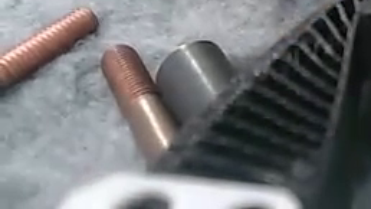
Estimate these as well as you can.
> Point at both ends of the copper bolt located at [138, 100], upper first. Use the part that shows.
[113, 46] and [163, 155]
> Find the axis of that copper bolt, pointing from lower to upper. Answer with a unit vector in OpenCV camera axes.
[-0.37, -0.64, 0.68]
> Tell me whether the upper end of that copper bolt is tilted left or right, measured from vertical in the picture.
Left
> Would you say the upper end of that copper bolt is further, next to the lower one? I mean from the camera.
Yes
